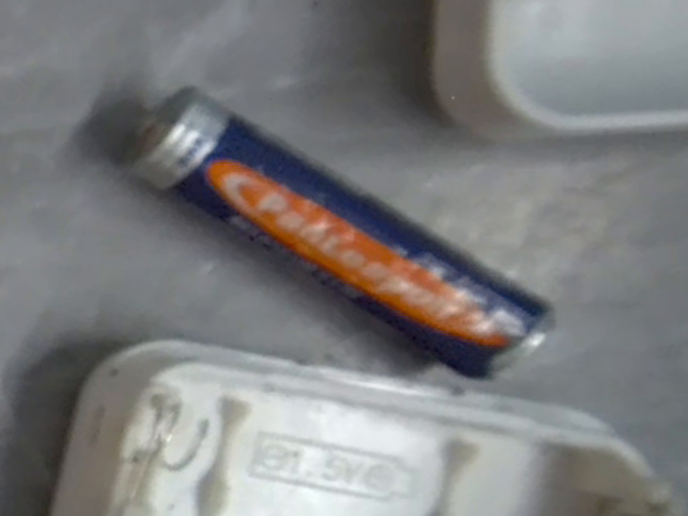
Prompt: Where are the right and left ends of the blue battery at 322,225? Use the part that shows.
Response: 529,352 and 148,118

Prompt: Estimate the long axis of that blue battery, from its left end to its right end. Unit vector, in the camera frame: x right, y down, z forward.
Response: x=0.70, y=0.56, z=0.44

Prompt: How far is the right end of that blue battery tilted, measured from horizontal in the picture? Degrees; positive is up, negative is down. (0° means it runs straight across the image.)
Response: -31

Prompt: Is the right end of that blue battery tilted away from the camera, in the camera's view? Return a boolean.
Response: true

